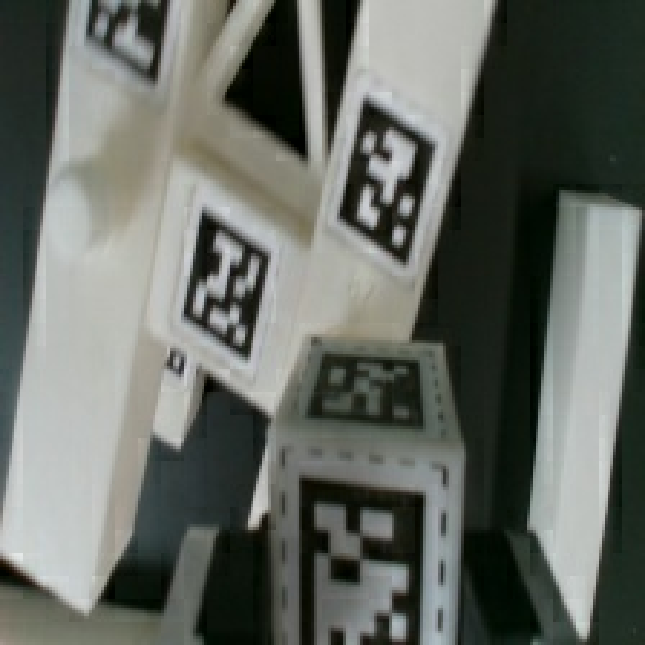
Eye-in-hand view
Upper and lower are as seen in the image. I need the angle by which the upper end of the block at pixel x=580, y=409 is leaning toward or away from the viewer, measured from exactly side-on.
18° toward the viewer.
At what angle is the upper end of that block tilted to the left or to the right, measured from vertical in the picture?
5° to the right.
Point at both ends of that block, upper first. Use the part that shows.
x=600, y=196 and x=559, y=624
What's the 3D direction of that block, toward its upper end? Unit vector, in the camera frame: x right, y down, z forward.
[0.02, -0.97, -0.25]
